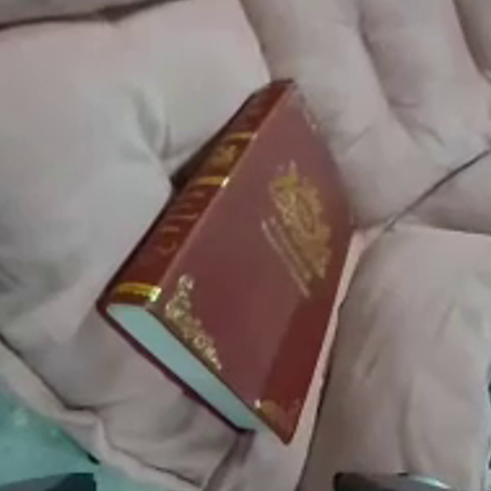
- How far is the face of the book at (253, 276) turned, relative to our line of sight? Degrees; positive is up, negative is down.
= 9
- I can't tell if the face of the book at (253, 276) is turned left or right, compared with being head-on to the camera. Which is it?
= Right
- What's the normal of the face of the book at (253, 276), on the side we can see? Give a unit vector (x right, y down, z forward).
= [0.79, -0.15, -0.60]
